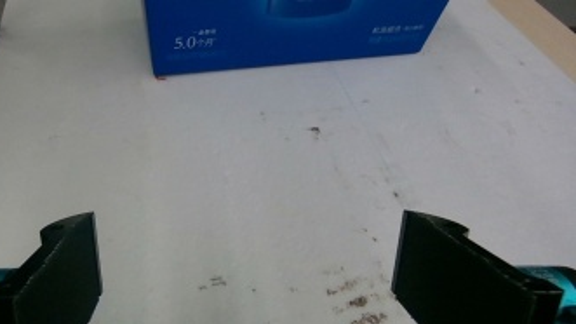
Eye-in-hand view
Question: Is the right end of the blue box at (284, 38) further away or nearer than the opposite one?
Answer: Further away

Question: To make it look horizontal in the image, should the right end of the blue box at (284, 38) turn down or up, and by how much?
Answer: Turn it down by 3°

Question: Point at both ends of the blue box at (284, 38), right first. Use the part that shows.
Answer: (440, 31) and (148, 44)

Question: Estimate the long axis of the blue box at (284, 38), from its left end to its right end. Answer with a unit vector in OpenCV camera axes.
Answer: x=0.93, y=-0.08, z=0.35

